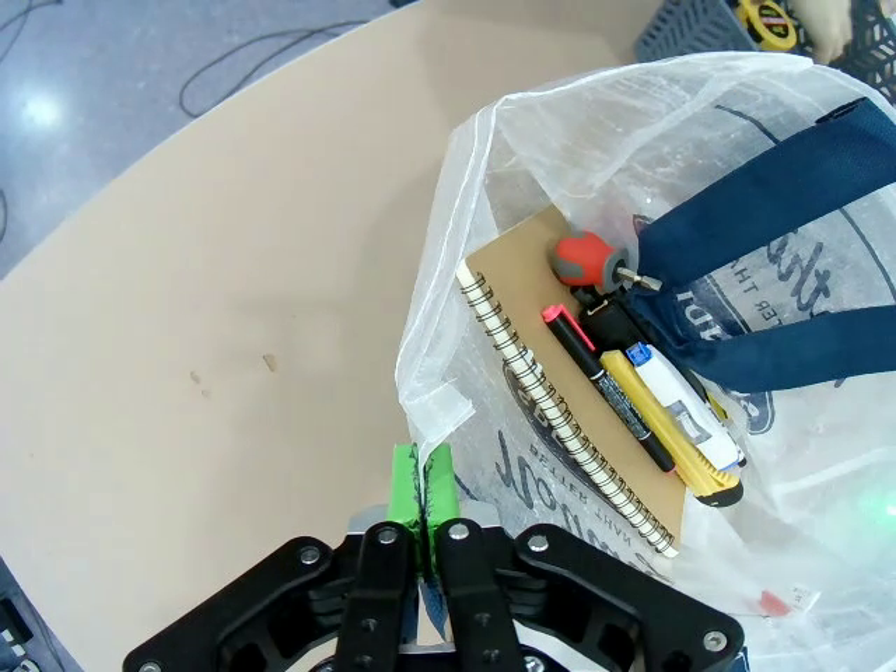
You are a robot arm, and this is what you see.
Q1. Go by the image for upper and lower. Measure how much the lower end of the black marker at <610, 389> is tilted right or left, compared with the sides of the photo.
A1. right by 37°

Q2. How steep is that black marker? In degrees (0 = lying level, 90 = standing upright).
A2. 0°

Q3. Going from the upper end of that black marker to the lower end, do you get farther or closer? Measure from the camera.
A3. farther

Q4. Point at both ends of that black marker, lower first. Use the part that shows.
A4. <669, 472> and <547, 308>

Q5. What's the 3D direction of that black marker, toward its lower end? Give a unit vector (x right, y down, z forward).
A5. x=0.64, y=0.77, z=0.08

